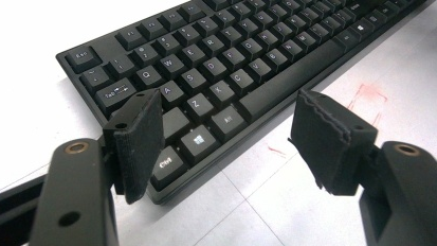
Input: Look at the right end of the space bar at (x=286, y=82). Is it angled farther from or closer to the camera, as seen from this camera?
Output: farther
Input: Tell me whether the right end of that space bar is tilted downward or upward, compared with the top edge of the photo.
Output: up
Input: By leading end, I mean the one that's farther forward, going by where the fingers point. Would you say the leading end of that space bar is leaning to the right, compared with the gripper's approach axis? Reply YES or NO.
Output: YES
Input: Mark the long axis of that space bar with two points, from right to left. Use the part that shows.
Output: (x=339, y=45) and (x=241, y=113)
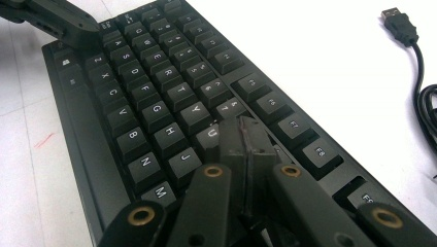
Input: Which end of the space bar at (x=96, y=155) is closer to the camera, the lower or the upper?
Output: lower
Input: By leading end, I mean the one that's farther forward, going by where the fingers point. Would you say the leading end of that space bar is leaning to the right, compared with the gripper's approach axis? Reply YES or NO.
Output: NO
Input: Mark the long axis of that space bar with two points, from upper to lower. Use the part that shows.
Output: (x=74, y=88) and (x=119, y=221)
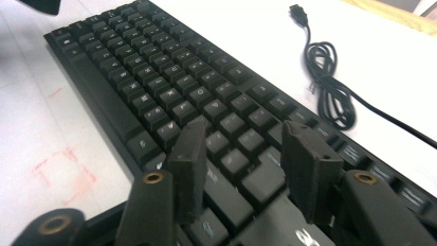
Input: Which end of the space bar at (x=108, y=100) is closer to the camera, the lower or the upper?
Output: lower
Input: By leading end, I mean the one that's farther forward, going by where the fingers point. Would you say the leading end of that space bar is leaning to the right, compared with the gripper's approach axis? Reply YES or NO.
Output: NO
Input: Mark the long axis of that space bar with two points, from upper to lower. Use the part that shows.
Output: (x=79, y=59) and (x=133, y=136)
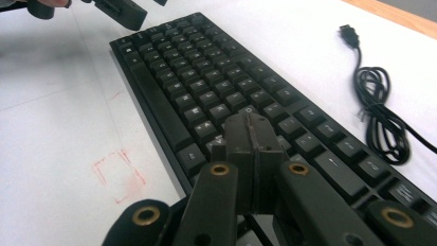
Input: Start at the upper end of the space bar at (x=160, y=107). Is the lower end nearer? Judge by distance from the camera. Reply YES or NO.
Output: YES
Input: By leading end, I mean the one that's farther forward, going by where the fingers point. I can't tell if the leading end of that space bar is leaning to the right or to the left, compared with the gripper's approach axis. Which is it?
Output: left
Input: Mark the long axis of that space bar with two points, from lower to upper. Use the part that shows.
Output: (x=184, y=147) and (x=135, y=65)
